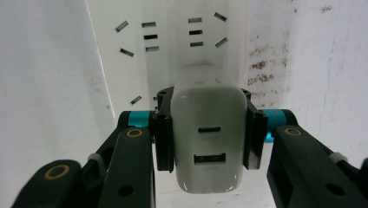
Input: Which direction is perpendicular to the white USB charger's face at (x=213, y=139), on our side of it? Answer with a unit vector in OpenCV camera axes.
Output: x=0.05, y=0.27, z=-0.96
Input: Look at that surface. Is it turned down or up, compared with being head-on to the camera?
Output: down
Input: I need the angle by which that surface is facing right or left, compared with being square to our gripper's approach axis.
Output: 3 degrees right
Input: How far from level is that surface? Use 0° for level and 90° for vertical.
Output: 5 degrees
